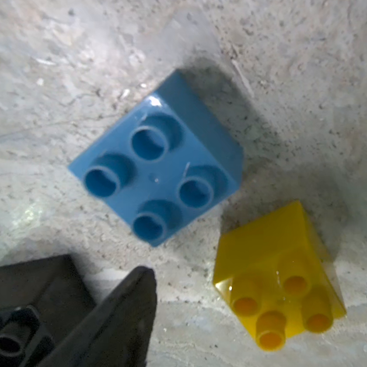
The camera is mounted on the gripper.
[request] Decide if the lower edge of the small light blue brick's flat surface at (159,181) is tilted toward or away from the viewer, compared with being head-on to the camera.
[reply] away from the viewer
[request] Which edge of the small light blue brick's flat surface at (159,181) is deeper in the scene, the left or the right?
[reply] the left edge
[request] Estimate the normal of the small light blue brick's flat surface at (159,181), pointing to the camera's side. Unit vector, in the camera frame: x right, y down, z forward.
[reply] x=-0.17, y=0.54, z=-0.83
